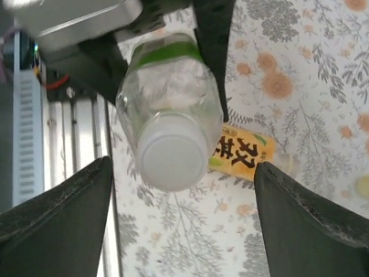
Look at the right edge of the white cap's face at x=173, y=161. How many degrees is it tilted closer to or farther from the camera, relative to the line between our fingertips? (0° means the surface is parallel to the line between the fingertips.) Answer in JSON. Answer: {"direction": "farther", "degrees": 3}
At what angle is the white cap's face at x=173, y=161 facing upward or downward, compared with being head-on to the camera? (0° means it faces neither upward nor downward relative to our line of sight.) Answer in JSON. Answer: {"direction": "down", "degrees": 27}
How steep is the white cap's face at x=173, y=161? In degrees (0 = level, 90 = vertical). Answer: 42 degrees
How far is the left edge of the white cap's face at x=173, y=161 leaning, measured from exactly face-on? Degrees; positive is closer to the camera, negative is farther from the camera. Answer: 1
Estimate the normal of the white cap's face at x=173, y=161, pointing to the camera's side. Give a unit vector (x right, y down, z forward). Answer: [0.05, 0.40, -0.91]
